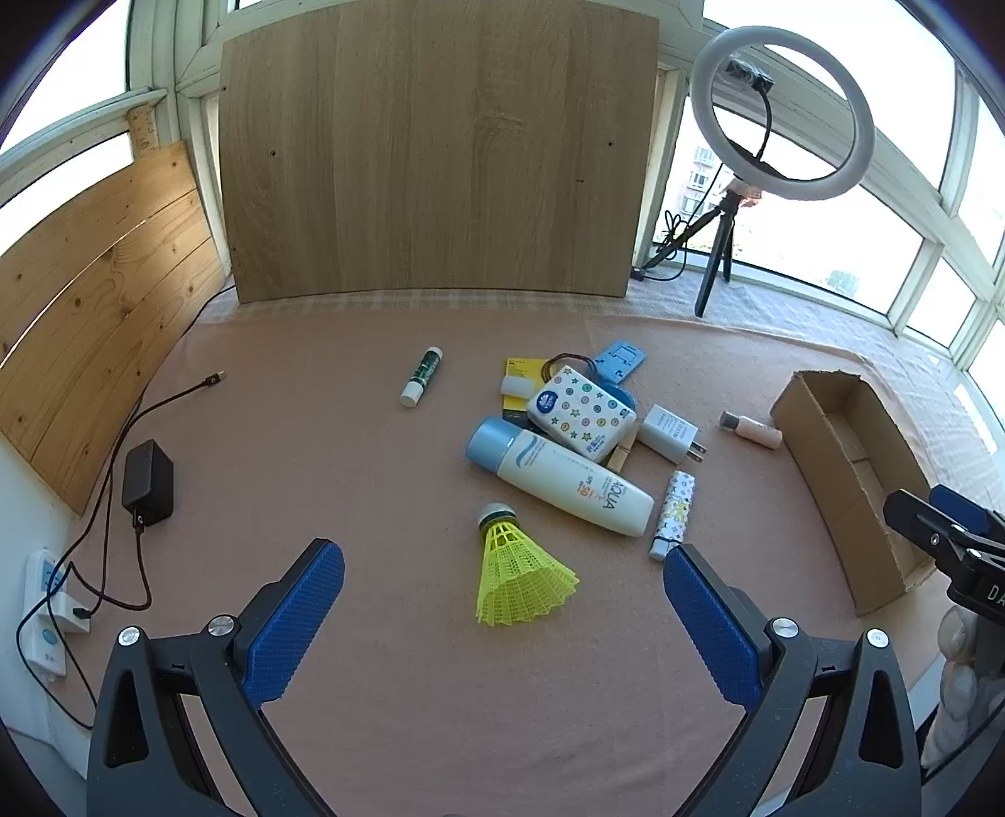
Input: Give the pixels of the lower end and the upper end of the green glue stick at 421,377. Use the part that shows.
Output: 405,407 and 437,347
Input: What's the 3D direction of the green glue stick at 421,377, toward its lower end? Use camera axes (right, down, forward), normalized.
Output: [-0.24, 0.73, -0.64]
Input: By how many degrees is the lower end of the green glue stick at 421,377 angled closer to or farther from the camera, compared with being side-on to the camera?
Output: closer to the camera by 40 deg
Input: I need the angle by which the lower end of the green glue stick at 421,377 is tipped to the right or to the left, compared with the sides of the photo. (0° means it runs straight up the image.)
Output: to the left by 29 deg
